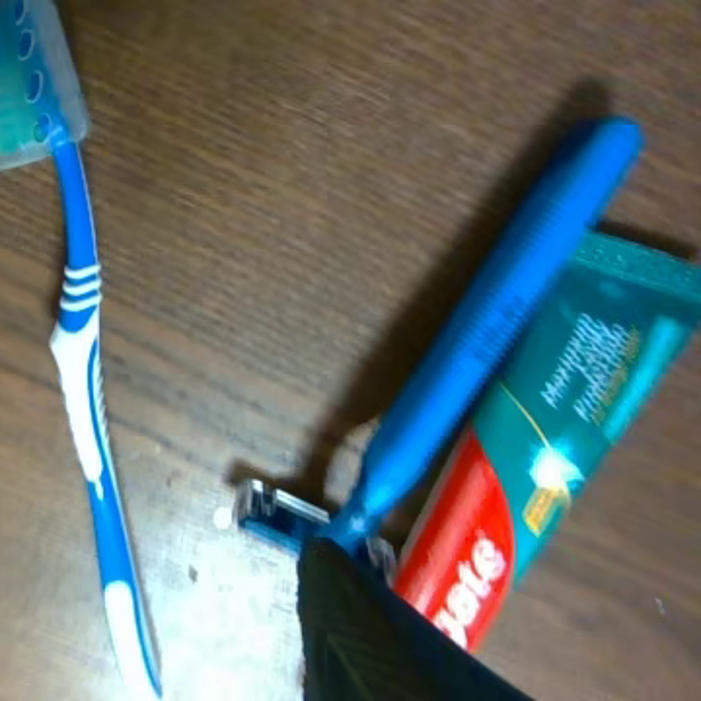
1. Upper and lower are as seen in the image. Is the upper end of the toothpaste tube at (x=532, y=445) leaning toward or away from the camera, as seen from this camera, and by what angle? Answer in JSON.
{"direction": "toward", "degrees": 4}
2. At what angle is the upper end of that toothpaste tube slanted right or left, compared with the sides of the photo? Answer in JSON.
{"direction": "right", "degrees": 33}
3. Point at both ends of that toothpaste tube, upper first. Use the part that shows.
(x=660, y=251) and (x=419, y=617)
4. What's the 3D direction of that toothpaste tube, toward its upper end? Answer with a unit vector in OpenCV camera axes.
(0.45, -0.89, -0.05)
